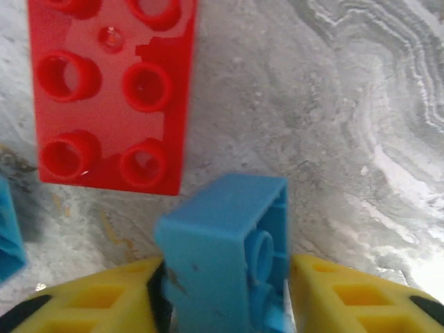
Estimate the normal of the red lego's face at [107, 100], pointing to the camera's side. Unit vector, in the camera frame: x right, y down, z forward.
[0.02, 0.28, -0.96]
